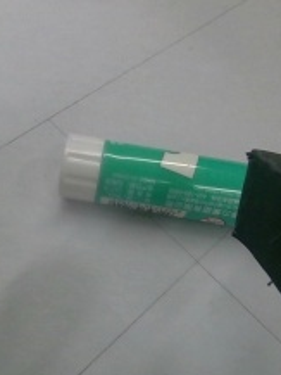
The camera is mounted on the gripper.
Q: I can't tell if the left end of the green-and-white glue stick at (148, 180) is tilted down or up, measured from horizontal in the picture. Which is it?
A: Up
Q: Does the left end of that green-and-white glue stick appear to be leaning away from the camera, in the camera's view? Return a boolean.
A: False
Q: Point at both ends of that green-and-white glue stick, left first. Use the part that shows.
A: (61, 167) and (241, 194)
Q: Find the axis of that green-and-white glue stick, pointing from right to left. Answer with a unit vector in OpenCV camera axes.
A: (-0.98, -0.15, -0.13)
